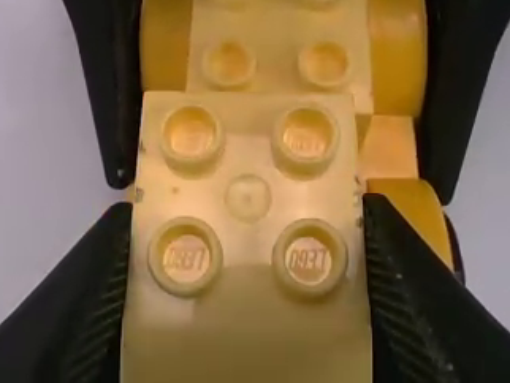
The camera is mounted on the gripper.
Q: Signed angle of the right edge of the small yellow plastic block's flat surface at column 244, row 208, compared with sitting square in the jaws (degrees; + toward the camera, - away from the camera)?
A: 0
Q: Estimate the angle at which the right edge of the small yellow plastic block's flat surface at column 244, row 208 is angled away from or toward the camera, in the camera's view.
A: 1° toward
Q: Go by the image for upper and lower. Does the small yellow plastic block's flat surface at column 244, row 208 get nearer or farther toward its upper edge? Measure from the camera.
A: farther
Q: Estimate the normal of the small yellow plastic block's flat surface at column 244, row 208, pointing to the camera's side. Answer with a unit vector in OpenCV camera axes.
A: x=0.00, y=-0.20, z=-0.98
